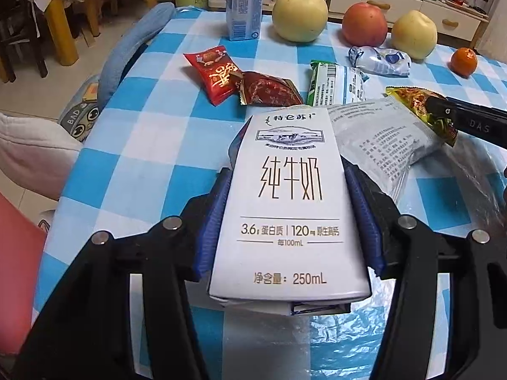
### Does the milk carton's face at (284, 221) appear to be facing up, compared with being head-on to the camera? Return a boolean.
true

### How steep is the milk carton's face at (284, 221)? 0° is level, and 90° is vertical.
15 degrees

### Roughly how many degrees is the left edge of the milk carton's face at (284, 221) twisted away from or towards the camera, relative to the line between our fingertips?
0 degrees

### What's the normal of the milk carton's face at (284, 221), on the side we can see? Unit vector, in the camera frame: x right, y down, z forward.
[-0.08, -0.66, -0.75]

